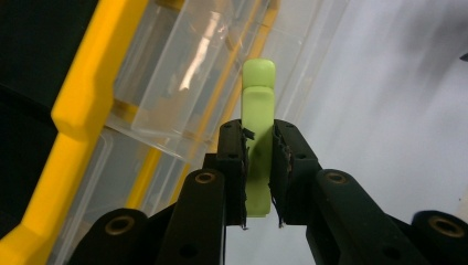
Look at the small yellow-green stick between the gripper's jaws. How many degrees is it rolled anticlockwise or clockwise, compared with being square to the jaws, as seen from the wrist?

Anticlockwise by 1°.

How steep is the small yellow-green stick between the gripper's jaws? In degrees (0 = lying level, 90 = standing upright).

20°.

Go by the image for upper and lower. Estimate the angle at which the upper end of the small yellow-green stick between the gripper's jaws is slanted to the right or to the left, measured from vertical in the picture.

0°.

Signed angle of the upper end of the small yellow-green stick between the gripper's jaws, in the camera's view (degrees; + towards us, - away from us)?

20

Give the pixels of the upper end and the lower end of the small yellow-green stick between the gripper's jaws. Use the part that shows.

x=259, y=58 and x=258, y=217

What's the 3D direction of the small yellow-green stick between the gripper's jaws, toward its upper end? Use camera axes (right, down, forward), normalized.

[-0.02, -0.96, -0.28]

